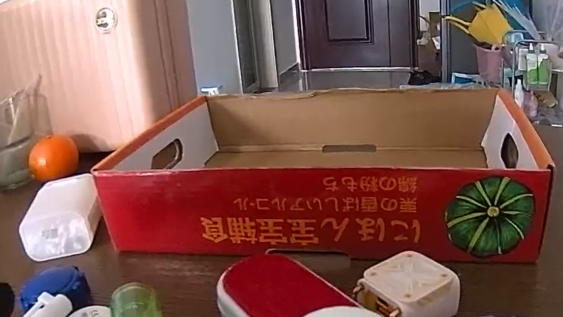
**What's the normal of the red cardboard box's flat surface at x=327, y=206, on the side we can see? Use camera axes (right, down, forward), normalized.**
x=-0.24, y=0.41, z=-0.88

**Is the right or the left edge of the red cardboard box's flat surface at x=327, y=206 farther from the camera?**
left

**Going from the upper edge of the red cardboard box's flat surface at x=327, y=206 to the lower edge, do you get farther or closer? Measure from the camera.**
farther

